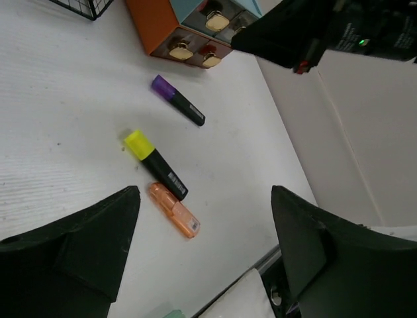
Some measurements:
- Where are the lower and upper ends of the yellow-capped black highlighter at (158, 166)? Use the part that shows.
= (185, 197) and (130, 134)
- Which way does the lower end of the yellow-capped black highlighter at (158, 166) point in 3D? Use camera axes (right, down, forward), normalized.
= [0.59, 0.75, 0.30]
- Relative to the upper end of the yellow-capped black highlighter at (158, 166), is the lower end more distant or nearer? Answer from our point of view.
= More distant.
